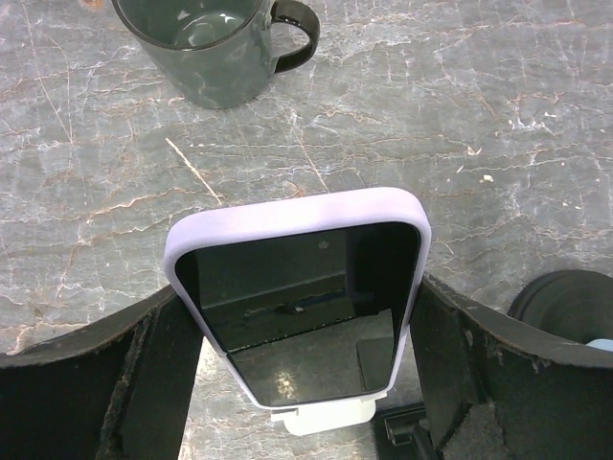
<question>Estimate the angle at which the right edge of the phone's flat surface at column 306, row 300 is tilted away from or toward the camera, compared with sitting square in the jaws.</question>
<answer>5° away from the camera</answer>
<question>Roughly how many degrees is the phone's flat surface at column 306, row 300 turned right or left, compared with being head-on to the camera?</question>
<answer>9° right</answer>
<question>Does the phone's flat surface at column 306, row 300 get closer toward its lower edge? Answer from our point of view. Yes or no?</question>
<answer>no</answer>
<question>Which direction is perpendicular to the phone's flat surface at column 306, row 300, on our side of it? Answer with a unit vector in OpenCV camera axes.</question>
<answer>(0.08, 0.72, -0.69)</answer>
